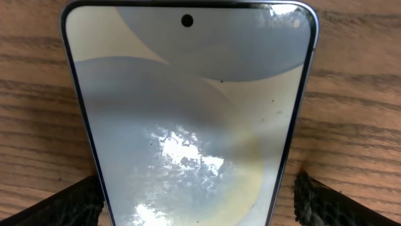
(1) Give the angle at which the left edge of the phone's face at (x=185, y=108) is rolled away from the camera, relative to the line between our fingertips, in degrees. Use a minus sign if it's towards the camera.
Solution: 1
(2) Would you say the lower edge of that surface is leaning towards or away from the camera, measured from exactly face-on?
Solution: away
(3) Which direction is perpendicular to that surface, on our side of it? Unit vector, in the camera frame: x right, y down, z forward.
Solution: [-0.01, 0.40, -0.92]
